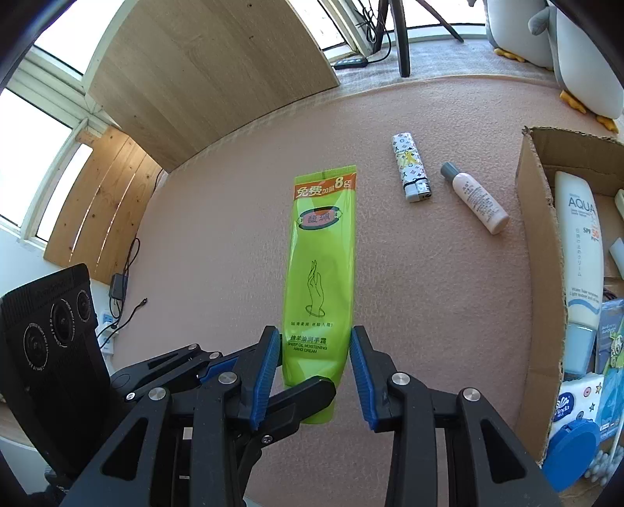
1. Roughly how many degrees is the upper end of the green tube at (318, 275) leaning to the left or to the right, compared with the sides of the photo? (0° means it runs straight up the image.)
right by 6°
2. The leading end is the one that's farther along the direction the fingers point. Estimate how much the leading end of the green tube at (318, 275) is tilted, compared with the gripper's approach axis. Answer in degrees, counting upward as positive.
60
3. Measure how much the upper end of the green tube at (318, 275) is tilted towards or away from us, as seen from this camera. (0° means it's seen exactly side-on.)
away by 18°
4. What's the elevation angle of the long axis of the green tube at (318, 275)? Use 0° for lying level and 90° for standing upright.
2°
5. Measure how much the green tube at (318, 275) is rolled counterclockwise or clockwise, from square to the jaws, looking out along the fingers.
CW by 7°
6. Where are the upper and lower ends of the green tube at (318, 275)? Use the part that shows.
(329, 163) and (307, 388)
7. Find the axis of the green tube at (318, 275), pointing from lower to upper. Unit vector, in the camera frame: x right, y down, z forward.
[0.11, -0.94, 0.33]
